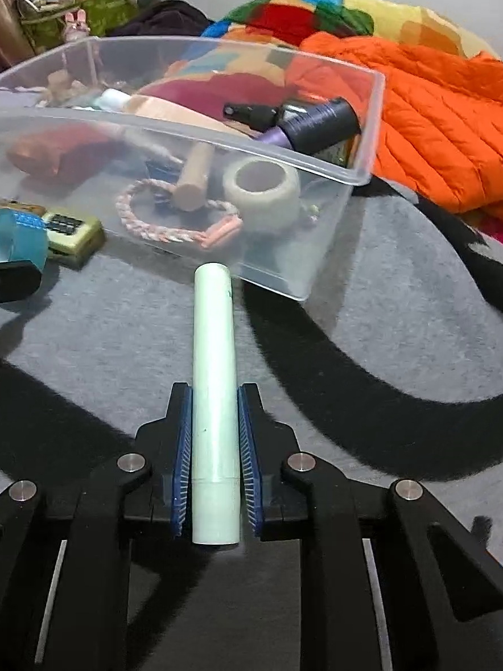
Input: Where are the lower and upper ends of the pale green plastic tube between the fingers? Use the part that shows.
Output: (219, 546) and (210, 263)
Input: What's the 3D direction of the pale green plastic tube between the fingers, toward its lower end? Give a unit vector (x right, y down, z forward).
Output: (0.09, 0.85, -0.51)
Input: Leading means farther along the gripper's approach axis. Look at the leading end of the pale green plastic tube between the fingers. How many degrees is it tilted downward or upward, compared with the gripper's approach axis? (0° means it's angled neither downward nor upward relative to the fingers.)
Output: up by 40°
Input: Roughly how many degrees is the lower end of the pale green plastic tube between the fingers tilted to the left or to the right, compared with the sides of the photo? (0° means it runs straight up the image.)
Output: right by 2°
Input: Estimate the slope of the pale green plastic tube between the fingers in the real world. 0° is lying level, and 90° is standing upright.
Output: 1°
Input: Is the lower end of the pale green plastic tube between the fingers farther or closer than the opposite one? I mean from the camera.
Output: closer
